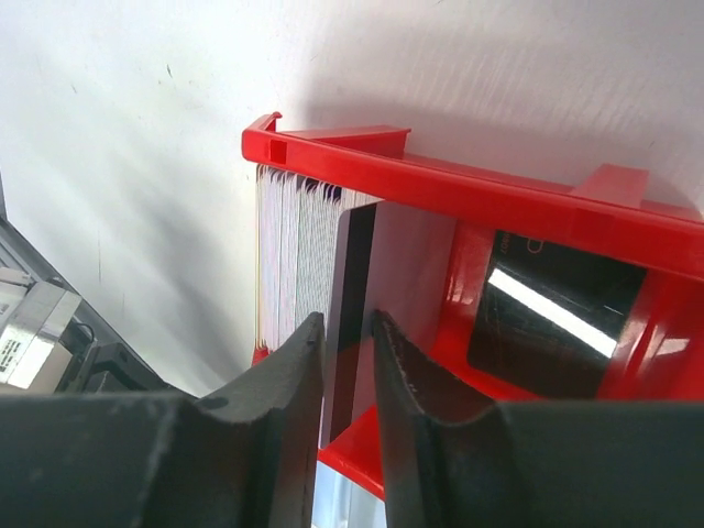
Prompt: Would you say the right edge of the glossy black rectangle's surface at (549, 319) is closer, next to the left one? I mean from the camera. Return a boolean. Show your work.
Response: Normal (right, down, forward): [-0.58, 0.29, -0.76]
Result: True

